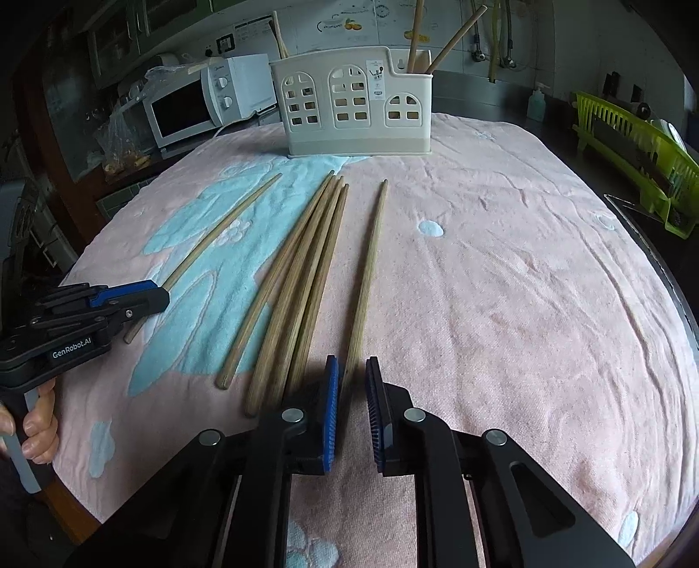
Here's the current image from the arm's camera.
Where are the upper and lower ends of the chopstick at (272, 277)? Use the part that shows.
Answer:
(333, 170) and (220, 388)
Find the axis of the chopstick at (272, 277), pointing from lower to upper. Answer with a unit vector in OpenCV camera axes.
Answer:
[0.21, -0.74, 0.64]
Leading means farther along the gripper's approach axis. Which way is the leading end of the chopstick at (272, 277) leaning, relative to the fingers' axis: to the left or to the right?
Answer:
to the right
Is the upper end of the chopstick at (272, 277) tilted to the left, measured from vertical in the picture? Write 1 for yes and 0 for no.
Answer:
0
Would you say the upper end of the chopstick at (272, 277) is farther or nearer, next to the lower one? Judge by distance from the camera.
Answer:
farther
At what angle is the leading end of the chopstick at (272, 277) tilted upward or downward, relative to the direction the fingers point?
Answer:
upward by 37°
